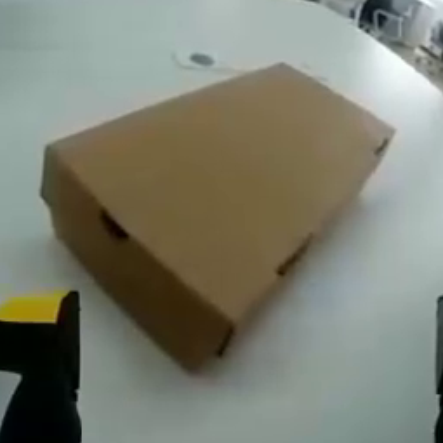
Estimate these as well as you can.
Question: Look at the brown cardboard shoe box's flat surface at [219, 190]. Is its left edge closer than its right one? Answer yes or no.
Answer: yes

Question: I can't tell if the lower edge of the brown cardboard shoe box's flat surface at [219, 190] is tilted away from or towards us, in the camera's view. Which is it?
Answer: towards

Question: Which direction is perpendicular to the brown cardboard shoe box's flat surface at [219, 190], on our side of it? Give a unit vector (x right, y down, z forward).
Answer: x=0.24, y=-0.65, z=-0.72

